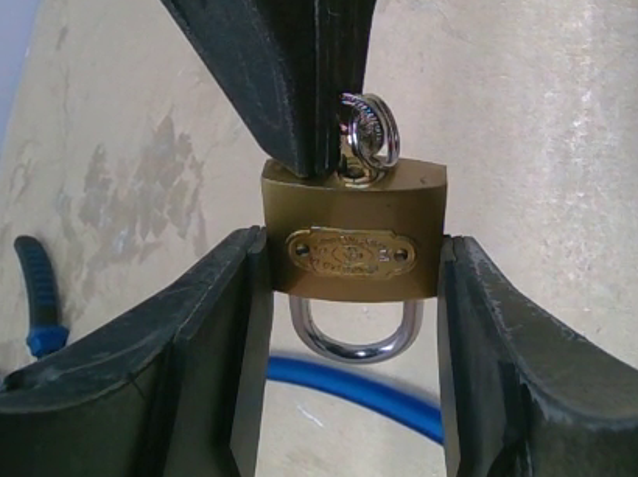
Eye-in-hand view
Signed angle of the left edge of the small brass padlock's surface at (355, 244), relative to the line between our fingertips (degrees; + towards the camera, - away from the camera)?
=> -4
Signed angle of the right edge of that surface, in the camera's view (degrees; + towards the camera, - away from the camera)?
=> 7
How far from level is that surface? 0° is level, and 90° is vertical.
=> 49 degrees
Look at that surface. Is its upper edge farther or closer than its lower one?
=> Closer
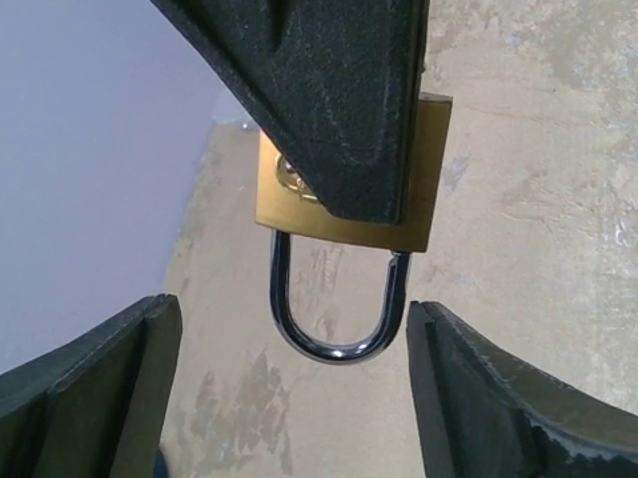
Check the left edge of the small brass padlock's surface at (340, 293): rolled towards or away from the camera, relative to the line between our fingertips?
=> Away from the camera
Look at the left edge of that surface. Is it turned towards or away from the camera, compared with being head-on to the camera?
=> Away from the camera
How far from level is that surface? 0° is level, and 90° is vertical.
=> 0 degrees
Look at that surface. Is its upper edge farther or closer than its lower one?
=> Farther
